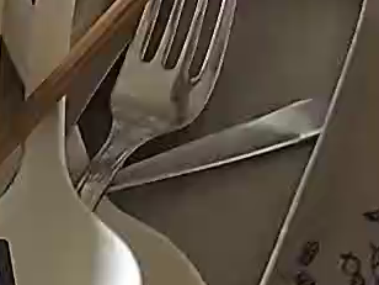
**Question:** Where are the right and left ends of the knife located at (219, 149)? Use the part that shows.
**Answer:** (330, 112) and (107, 183)

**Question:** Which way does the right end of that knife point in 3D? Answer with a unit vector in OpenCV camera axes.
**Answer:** (0.93, -0.28, 0.23)

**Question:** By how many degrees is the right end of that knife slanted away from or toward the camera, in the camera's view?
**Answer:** Away by 16 deg

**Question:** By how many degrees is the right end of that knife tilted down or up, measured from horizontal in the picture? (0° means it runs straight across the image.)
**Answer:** Up by 18 deg

